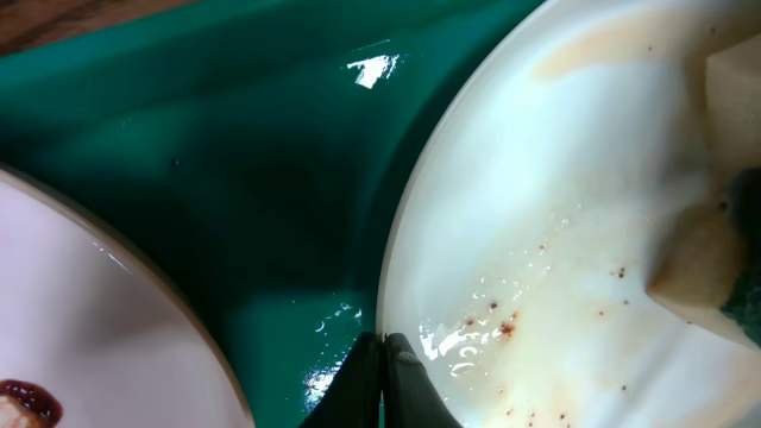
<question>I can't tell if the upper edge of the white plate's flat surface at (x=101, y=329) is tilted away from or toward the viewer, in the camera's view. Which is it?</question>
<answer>Toward.</answer>
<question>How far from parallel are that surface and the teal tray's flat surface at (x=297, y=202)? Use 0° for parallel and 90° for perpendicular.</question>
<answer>3 degrees.</answer>
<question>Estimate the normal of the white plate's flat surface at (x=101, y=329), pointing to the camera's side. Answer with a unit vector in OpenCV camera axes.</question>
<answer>[0.17, 0.25, -0.95]</answer>
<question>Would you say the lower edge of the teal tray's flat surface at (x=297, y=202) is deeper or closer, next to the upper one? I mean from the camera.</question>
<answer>Deeper.</answer>
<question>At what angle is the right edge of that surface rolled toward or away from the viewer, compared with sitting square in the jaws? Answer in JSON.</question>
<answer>{"direction": "away", "degrees": 7}</answer>
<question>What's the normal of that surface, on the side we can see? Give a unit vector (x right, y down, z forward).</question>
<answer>[0.12, 0.24, -0.96]</answer>
